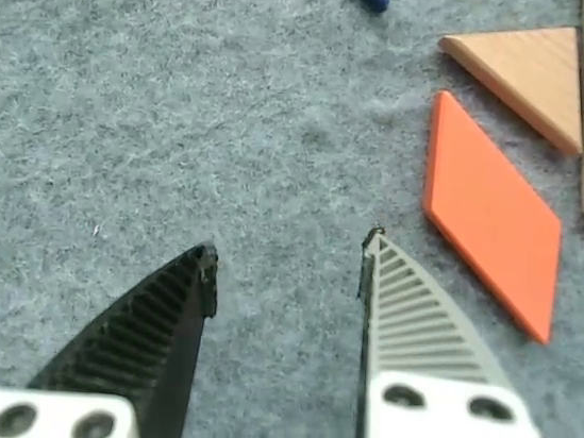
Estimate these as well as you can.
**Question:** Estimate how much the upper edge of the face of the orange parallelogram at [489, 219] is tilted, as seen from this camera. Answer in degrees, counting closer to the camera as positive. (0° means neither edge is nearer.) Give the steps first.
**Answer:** Normal (right, down, forward): [0.02, 0.06, -1.00]
Result: 3

